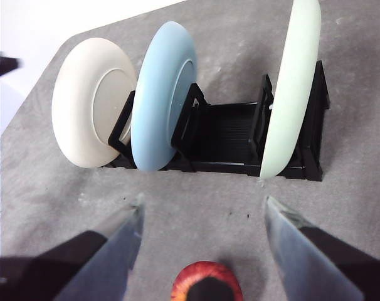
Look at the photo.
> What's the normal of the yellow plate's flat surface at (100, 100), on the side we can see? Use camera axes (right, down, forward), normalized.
[0.92, 0.12, -0.37]
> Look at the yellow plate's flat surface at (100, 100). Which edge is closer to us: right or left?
the left edge
